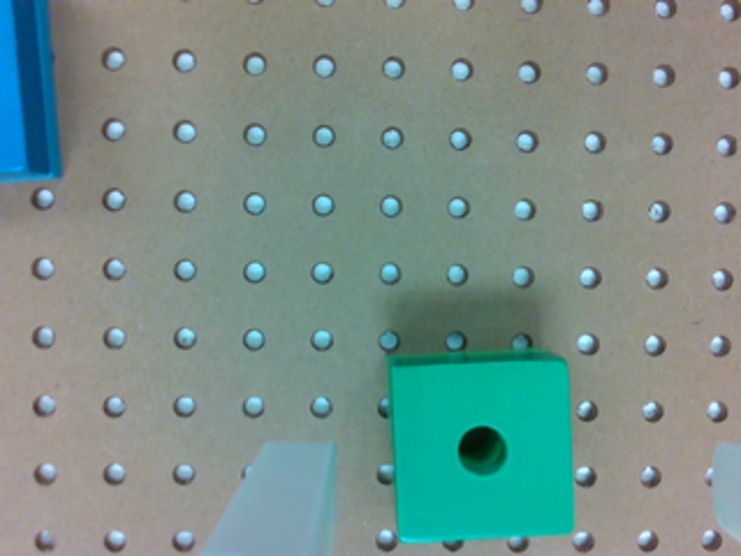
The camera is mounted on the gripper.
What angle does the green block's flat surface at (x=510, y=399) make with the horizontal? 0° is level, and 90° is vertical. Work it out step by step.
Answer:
Normal (right, down, forward): (0.05, 0.05, -1.00)
Up: (0.04, 0.05, -1.00)
Result: 1 deg
